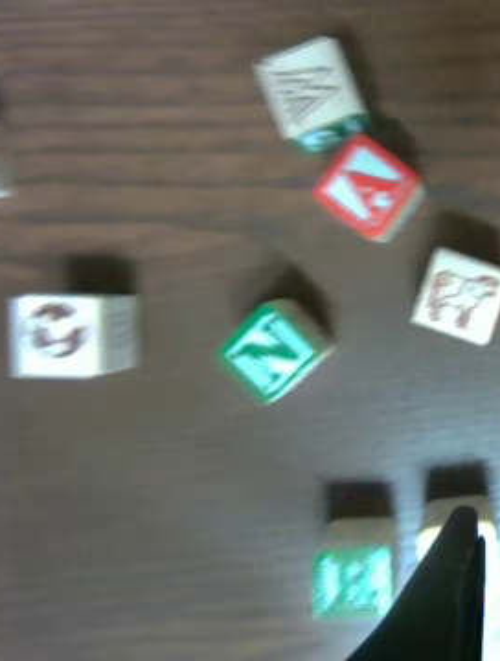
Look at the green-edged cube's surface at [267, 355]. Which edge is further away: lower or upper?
The lower edge.
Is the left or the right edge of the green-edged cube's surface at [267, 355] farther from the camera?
The left edge.
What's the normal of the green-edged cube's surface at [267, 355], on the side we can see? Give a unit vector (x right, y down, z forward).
[-0.30, 0.11, -0.95]
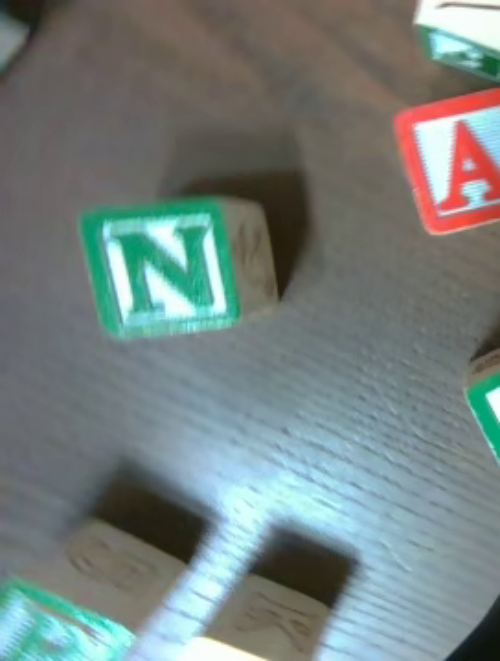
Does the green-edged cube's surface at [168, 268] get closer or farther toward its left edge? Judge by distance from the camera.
Farther.
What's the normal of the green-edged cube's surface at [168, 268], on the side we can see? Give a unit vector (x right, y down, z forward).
[-0.32, 0.17, -0.93]
